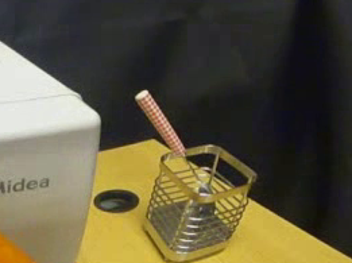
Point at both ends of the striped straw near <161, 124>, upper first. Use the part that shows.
<139, 92> and <182, 156>
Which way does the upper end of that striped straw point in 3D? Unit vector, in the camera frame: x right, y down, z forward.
(-0.45, -0.73, -0.52)
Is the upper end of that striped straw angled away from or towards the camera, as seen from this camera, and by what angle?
Towards by 30 deg
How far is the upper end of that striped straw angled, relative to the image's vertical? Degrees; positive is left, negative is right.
34
